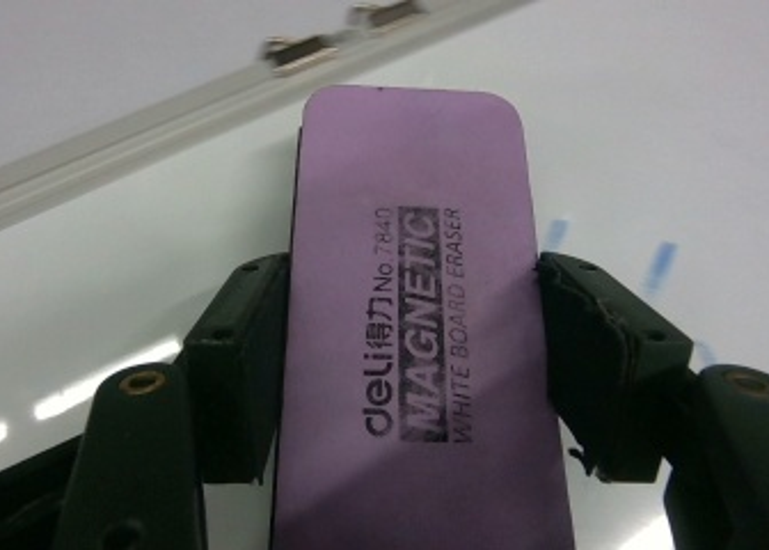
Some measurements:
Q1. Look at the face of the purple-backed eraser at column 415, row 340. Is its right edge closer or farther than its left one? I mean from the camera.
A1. Farther

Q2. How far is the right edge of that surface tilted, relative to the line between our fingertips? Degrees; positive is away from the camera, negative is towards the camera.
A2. 3

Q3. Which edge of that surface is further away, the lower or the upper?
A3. Upper

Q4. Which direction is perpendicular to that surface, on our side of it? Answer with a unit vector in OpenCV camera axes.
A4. [0.09, -0.38, -0.92]

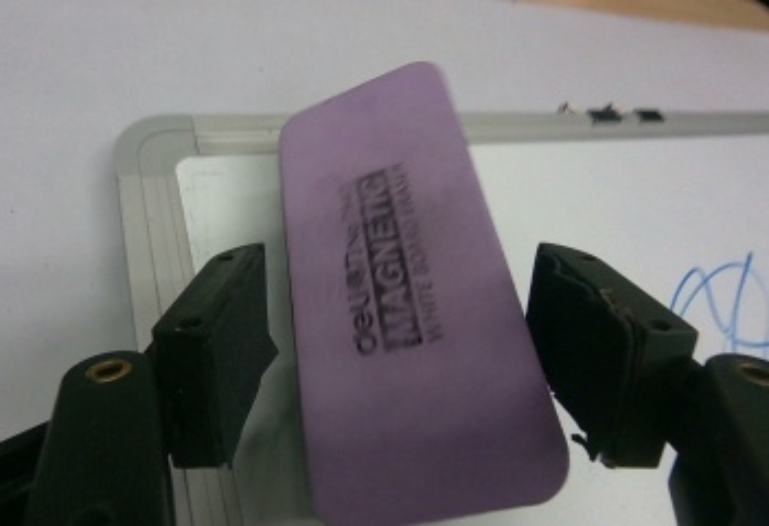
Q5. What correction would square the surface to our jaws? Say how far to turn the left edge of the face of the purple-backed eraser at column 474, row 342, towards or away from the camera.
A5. Turn it towards the camera by 9°

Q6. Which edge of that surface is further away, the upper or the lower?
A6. Upper

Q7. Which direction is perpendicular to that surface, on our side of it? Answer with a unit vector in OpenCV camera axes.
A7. [-0.09, -0.40, -0.91]

